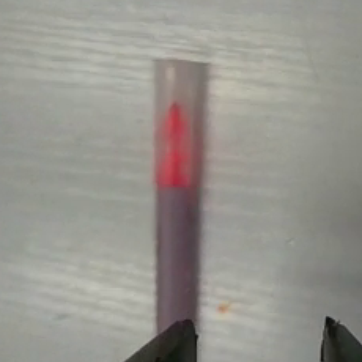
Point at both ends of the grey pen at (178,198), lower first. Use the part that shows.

(179,331) and (178,60)

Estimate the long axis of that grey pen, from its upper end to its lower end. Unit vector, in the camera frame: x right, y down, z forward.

[-0.01, 0.99, 0.16]

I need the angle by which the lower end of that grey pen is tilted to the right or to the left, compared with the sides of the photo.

0°.

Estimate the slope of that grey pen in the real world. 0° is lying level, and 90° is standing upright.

0°.

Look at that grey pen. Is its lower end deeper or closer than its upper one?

Deeper.

